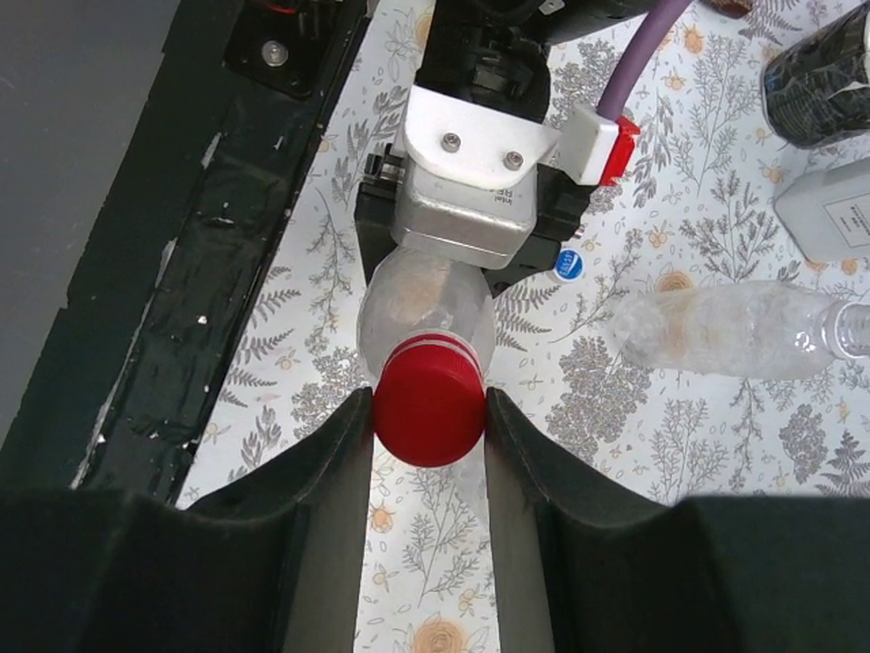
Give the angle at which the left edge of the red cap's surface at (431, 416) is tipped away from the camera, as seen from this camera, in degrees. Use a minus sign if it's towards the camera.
0
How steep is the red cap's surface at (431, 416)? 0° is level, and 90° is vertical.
19 deg
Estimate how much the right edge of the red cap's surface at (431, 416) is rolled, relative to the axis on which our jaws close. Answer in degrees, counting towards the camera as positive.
0
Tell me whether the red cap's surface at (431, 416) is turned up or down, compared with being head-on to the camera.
Down
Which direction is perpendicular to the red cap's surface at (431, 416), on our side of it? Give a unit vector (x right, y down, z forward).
x=0.00, y=0.25, z=-0.97
